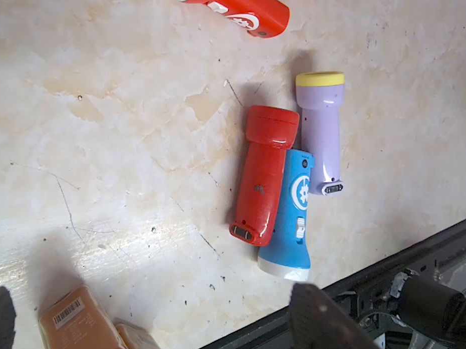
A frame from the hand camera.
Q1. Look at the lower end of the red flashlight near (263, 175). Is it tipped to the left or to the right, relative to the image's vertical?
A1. Left.

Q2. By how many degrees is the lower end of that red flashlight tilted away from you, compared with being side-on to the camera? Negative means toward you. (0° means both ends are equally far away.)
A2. 6

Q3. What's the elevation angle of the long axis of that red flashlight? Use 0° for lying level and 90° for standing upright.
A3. 4 degrees.

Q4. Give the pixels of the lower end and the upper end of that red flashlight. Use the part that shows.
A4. (249, 243) and (276, 108)

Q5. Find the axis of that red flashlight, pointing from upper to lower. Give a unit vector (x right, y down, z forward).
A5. (-0.21, 0.97, 0.12)

